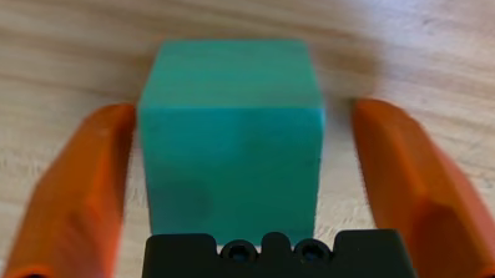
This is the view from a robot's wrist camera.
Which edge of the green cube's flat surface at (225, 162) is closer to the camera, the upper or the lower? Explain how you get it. Normal (right, down, forward): (0.02, 0.53, -0.85)
Result: Upper
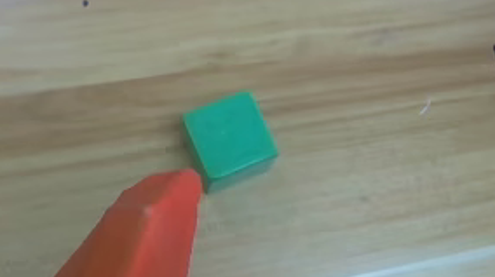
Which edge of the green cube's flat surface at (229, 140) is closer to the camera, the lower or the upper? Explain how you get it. Normal (right, down, forward): (0.09, -0.26, -0.96)
Result: Lower
